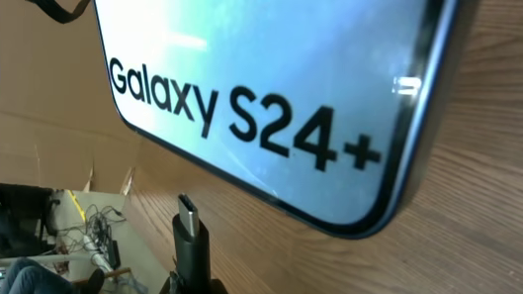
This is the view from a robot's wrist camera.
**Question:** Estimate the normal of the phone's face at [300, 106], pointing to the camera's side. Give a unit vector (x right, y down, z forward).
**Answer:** [-0.64, 0.26, -0.72]

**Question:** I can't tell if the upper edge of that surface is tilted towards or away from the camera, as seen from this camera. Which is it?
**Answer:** towards the camera

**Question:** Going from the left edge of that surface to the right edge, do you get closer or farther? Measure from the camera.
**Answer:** closer

